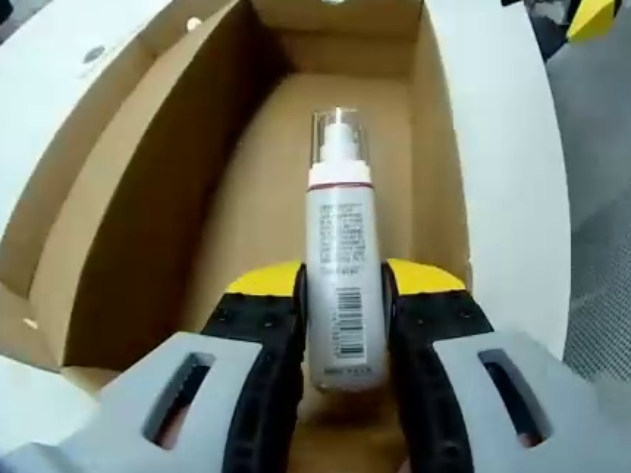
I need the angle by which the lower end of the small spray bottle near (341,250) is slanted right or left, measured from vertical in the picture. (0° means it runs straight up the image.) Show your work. Ends: lower (344,390); upper (340,107)
Result: 1 degree right
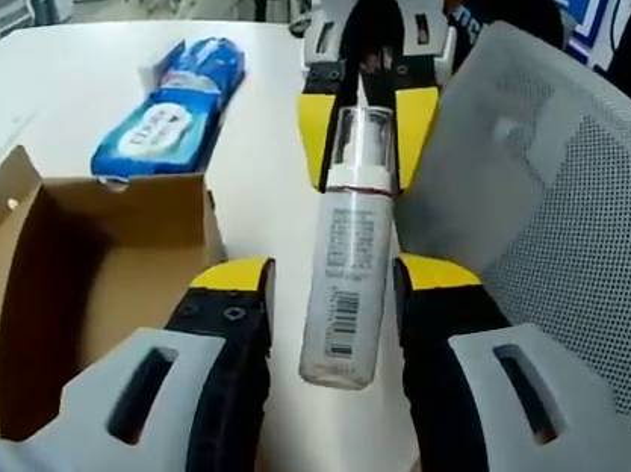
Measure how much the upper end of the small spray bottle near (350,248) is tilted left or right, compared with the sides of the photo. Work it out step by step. Ends: upper (365,106); lower (331,387)
Result: 7 degrees right
